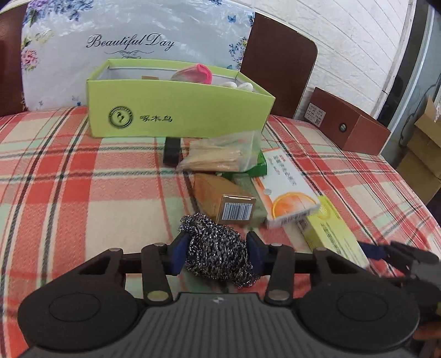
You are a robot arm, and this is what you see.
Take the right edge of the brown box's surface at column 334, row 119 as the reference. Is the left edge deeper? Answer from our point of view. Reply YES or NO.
YES
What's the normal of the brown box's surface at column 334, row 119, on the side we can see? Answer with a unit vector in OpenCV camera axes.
x=-0.90, y=0.05, z=-0.42
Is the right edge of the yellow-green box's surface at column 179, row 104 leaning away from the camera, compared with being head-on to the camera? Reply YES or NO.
YES
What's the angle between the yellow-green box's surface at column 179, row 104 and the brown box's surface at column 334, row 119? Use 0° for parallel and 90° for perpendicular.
87 deg
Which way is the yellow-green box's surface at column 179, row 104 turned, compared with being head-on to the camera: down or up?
down
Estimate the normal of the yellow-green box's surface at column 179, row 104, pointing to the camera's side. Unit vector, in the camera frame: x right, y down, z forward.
x=0.30, y=0.69, z=-0.66
